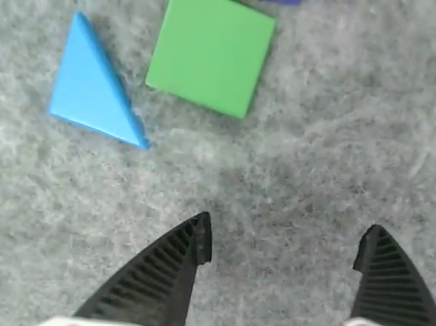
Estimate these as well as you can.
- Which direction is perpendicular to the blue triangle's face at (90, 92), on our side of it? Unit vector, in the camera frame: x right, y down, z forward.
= (0.02, 0.14, -0.99)
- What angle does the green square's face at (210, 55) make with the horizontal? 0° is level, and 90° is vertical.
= 1°.
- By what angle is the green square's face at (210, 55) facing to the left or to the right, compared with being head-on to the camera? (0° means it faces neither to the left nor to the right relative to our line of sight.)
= 1° right.
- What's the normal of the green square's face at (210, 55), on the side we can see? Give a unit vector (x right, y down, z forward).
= (0.03, 0.15, -0.99)
